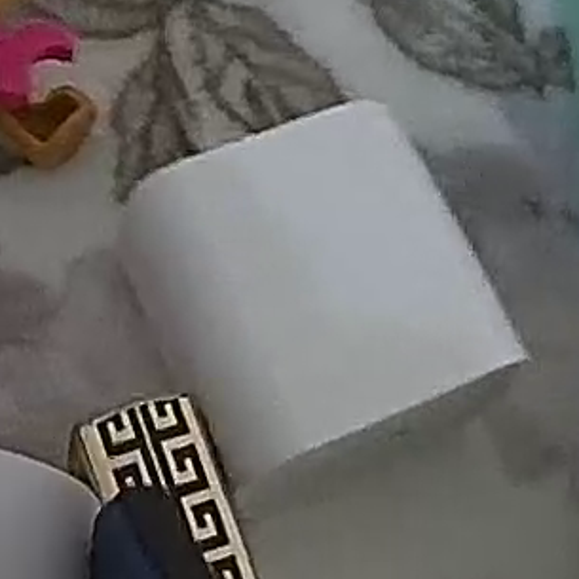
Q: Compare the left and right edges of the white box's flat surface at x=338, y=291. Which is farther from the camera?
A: the right edge
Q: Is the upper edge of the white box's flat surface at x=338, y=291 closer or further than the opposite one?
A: further
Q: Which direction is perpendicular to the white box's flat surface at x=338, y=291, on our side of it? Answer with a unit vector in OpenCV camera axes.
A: [0.14, -0.41, -0.90]
